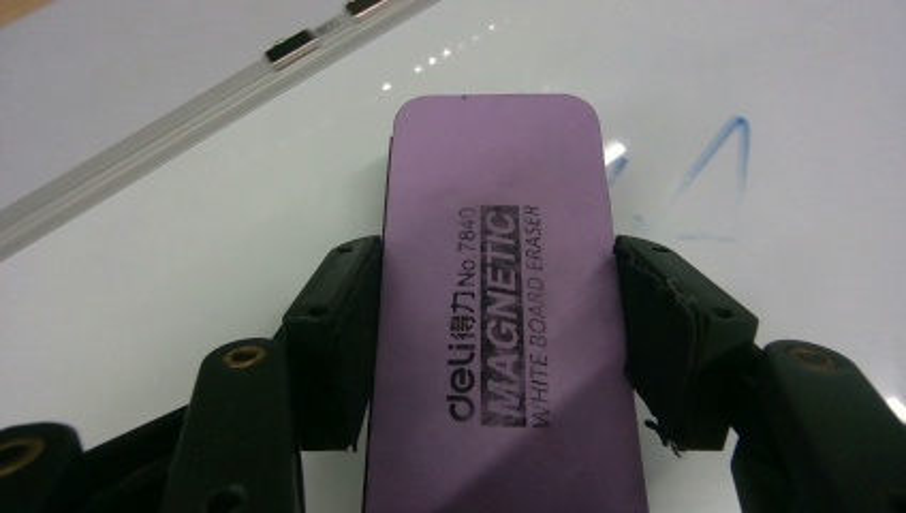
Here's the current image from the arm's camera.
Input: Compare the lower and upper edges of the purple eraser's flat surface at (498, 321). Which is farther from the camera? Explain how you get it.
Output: Normal (right, down, forward): (-0.02, -0.38, -0.92)
Result: upper
